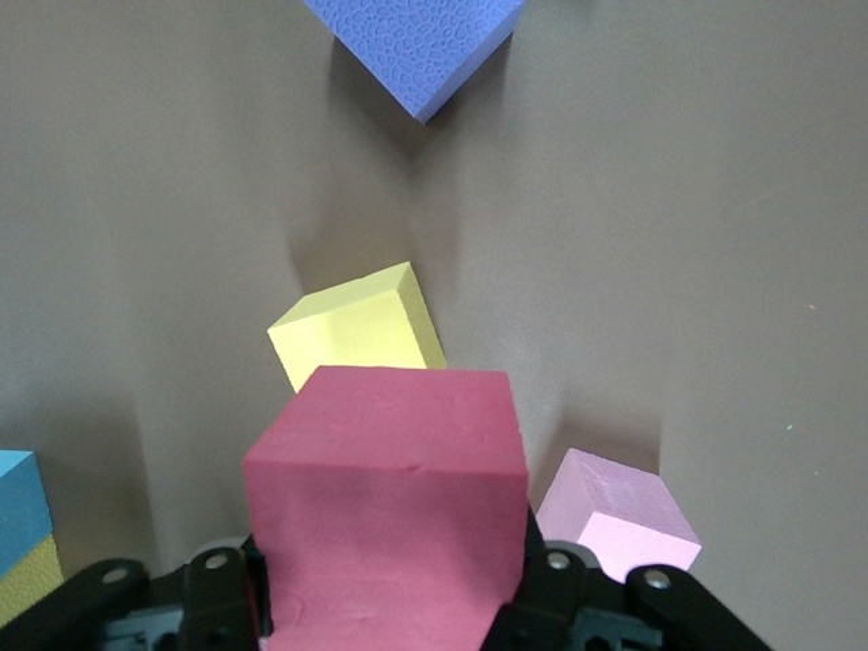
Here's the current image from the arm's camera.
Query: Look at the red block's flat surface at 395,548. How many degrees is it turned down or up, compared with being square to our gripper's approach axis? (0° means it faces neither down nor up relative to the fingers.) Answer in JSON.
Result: {"direction": "down", "degrees": 11}
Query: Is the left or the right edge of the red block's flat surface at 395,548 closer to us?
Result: The right edge
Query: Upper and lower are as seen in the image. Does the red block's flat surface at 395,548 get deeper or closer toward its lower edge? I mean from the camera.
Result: Deeper
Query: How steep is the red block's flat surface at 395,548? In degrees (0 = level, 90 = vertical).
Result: 4 degrees
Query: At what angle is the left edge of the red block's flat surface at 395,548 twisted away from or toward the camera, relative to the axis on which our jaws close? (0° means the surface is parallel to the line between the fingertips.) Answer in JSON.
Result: {"direction": "away", "degrees": 5}
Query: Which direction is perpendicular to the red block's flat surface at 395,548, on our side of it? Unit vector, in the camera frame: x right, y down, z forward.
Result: x=-0.09, y=0.26, z=-0.96
